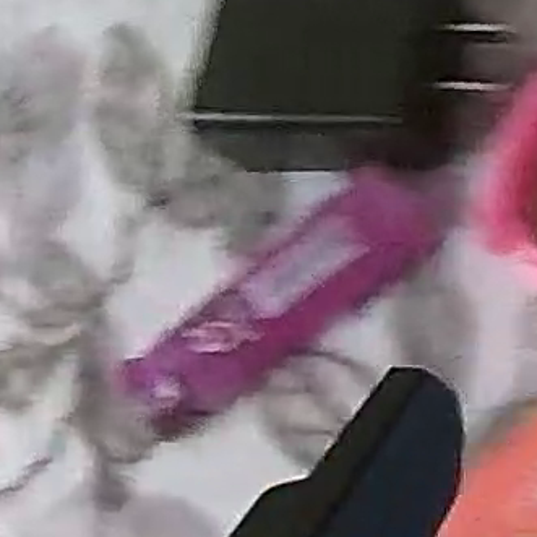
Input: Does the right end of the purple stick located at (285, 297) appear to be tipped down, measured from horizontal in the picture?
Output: no
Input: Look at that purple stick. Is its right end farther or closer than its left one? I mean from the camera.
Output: closer
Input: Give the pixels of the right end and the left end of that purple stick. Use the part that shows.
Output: (435, 180) and (140, 418)
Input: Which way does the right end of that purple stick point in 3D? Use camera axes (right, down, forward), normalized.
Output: x=0.73, y=-0.57, z=-0.38
